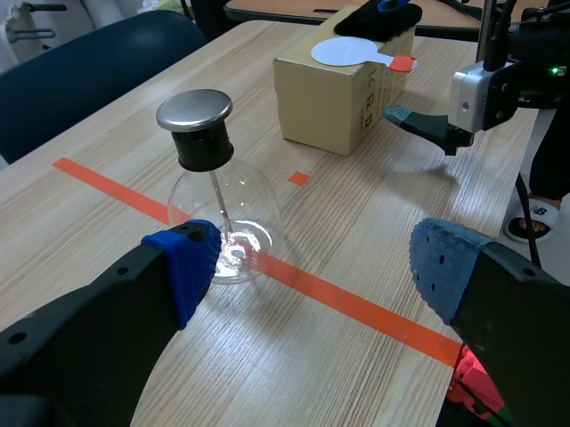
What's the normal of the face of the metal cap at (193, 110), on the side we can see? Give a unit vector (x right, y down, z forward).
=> x=-0.06, y=-0.68, z=-0.73
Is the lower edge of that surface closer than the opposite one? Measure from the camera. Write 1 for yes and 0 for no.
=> 1
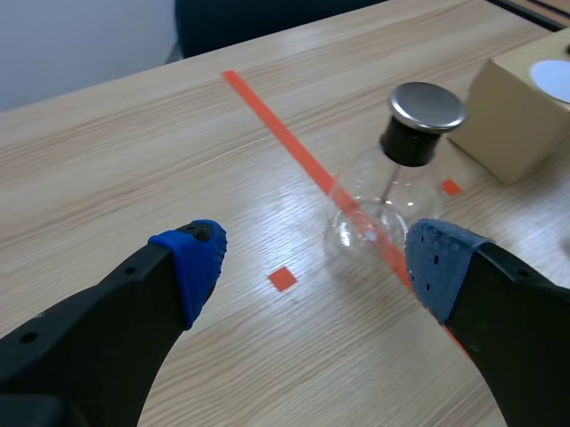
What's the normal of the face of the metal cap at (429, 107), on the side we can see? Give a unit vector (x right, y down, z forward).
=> x=0.05, y=-0.56, z=-0.82
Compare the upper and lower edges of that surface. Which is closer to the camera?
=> Lower.
